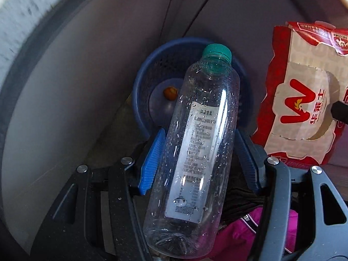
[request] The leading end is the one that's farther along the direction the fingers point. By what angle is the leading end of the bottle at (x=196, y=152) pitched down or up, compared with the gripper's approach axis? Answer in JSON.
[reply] {"direction": "up", "degrees": 41}
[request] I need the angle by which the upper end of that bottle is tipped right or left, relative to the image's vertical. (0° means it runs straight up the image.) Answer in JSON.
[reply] {"direction": "right", "degrees": 13}
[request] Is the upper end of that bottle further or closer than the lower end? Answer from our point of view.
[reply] Further.
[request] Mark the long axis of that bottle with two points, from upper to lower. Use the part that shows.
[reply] (x=219, y=44) and (x=170, y=256)
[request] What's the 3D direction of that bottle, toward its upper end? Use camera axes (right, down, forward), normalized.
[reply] x=0.28, y=-0.92, z=0.29
